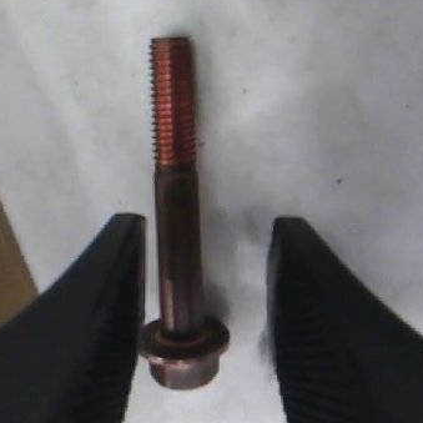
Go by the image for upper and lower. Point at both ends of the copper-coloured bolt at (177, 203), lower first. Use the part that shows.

(185, 389) and (170, 37)

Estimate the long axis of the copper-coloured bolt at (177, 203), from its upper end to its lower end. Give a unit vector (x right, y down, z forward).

x=0.04, y=0.97, z=0.26

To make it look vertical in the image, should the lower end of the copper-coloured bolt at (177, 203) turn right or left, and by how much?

turn it left by 2°

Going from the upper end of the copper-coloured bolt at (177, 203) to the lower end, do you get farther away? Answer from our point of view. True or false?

true

